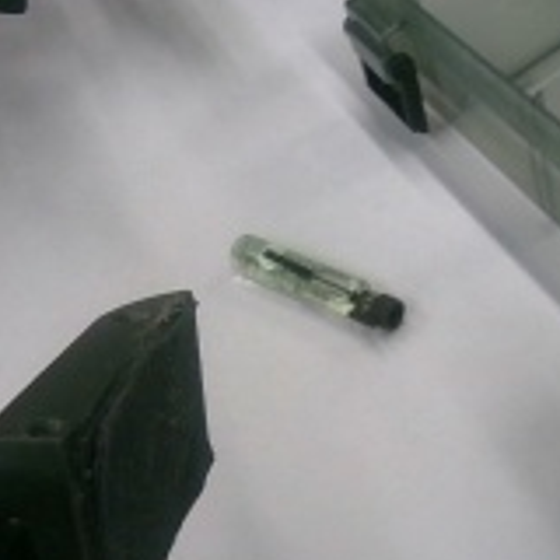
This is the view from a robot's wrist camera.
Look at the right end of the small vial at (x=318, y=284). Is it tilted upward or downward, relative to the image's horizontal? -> downward
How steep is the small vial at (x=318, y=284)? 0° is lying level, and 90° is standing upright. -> 1 deg
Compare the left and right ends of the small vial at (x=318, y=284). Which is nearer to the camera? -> the right end
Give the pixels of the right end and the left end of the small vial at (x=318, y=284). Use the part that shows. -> (x=402, y=320) and (x=232, y=247)
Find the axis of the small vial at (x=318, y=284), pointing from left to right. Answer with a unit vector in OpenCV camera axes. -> (0.71, 0.31, -0.64)
